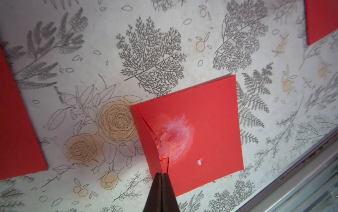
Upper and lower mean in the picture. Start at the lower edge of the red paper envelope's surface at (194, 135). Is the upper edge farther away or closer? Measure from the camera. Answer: closer
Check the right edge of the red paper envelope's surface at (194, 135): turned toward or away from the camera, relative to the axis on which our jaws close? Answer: away
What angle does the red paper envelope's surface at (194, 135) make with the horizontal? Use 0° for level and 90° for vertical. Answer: 1 degree
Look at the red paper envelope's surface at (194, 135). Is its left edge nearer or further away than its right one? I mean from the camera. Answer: nearer
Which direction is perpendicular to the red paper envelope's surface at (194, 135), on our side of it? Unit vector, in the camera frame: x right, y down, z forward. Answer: (0.25, 0.17, -0.95)
